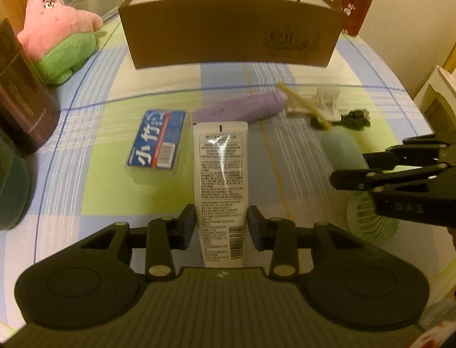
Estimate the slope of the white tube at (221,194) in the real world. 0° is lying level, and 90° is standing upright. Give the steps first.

Ends: lower (220,267); upper (223,121)
Axis, upper to lower (right, down, forward): (-0.01, 0.99, -0.14)
Up: (0.04, -0.44, -0.90)
Result: 18°

